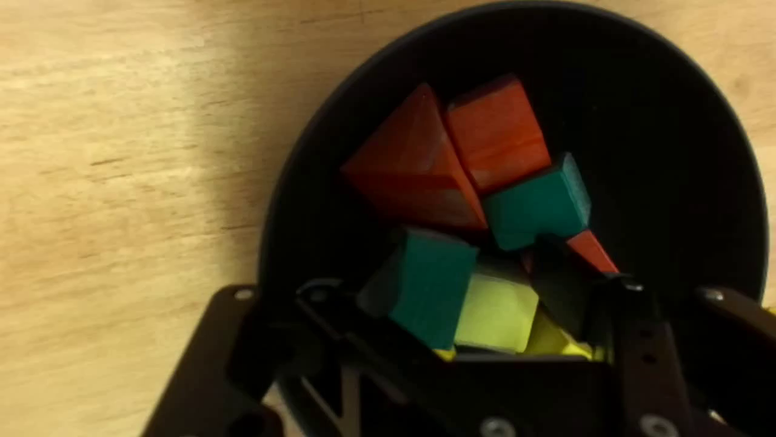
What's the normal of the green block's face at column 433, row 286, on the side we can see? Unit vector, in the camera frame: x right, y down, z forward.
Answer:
(0.21, 0.07, -0.97)
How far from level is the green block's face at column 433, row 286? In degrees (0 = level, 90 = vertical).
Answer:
4°
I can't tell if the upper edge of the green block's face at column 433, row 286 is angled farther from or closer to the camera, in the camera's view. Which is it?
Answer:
closer
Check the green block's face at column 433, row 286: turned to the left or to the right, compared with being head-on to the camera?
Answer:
right
